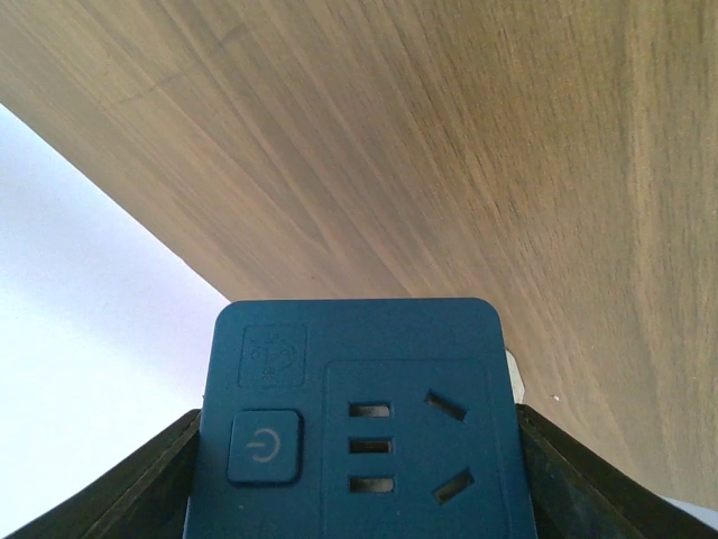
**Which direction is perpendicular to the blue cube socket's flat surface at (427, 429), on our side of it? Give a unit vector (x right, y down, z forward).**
(0.00, -0.49, -0.87)

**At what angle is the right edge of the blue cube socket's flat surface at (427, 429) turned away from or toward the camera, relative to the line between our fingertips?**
Away by 1 degree

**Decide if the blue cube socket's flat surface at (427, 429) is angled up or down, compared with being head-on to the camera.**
Up

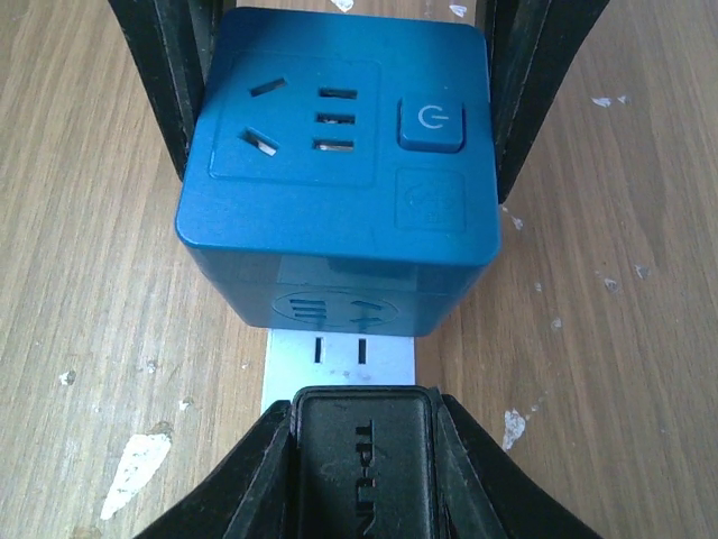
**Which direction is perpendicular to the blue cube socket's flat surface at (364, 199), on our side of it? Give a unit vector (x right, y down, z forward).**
(0.04, -0.35, -0.94)

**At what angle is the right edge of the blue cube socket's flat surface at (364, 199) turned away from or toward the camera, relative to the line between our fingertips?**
Away by 3 degrees

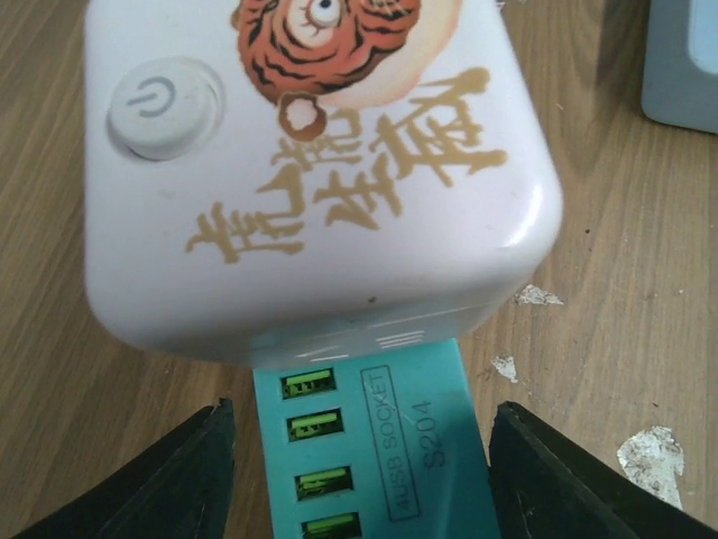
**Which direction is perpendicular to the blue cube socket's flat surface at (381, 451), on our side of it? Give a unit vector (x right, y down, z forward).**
(-0.07, -0.25, -0.97)

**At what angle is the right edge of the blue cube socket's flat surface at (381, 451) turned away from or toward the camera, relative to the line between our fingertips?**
Toward by 3 degrees

